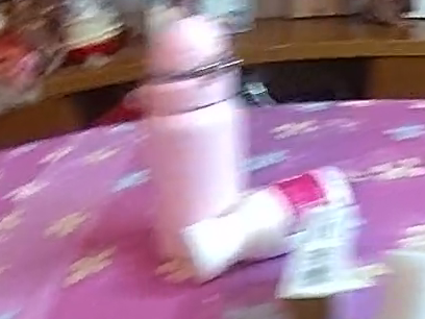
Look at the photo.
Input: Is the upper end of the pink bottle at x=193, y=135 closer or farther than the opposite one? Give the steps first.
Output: Ends: upper x=191, y=16; lower x=203, y=254
Axis, lower to upper (right, down, forward): (-0.09, -0.98, -0.18)
Result: Closer.
